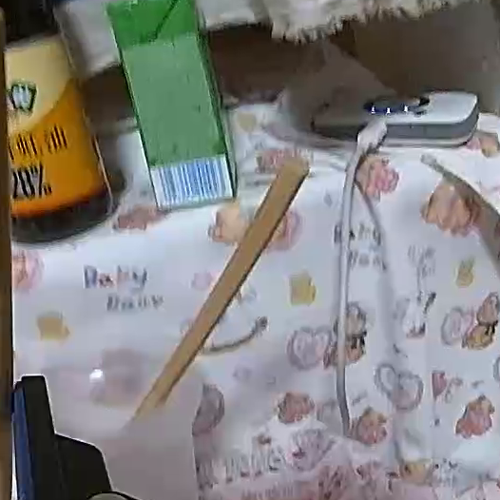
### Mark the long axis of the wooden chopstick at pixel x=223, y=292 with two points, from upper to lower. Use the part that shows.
x=300, y=158 and x=137, y=420

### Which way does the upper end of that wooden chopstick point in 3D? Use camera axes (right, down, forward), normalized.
[0.42, -0.68, -0.60]

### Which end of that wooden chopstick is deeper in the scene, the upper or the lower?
lower

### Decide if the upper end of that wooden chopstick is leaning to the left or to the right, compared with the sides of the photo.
right

